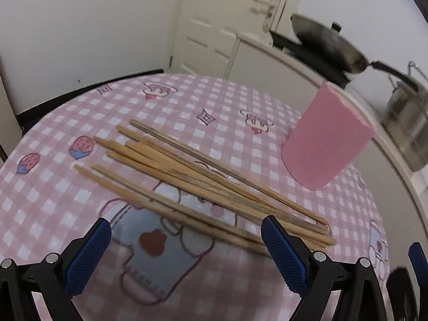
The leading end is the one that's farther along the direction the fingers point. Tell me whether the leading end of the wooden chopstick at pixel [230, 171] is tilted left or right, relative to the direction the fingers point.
left

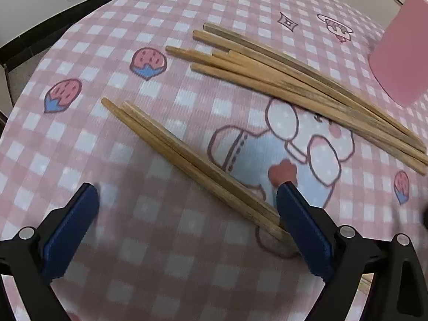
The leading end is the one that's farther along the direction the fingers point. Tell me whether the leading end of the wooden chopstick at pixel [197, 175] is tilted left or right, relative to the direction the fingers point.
left

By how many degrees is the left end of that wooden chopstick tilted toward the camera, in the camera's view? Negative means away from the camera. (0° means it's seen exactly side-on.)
-7

